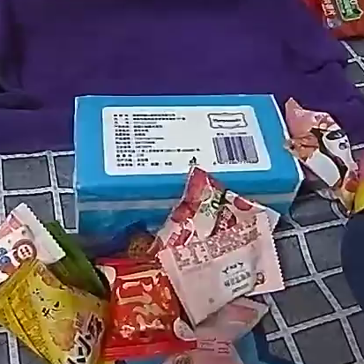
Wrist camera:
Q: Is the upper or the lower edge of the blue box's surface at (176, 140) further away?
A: The upper edge.
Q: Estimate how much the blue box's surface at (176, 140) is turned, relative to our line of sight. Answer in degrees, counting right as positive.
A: 9
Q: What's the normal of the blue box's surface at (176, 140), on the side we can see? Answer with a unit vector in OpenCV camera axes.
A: [0.13, -0.61, -0.78]
